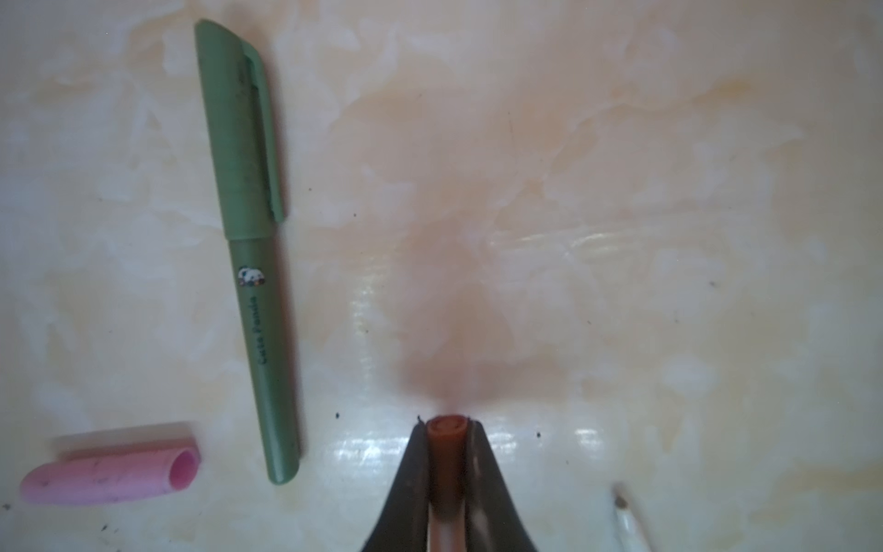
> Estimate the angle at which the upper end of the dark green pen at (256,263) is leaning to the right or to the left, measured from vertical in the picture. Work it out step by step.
Ends: upper (225,25); lower (284,482)
Result: 7° left.
